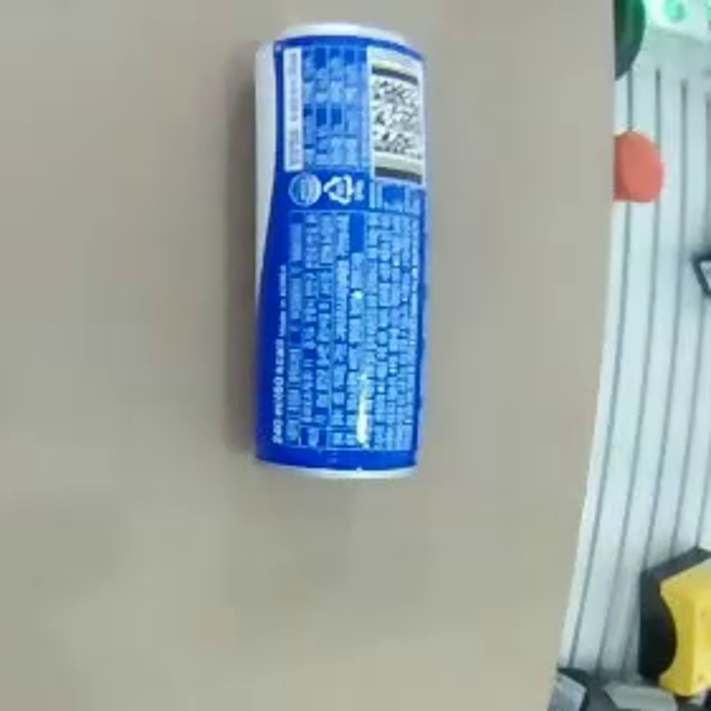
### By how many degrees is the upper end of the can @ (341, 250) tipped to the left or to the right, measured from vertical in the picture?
to the right by 1°

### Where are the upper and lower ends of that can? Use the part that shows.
(339, 25) and (335, 476)

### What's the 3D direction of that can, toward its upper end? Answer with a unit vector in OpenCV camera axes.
[0.04, -1.00, -0.02]

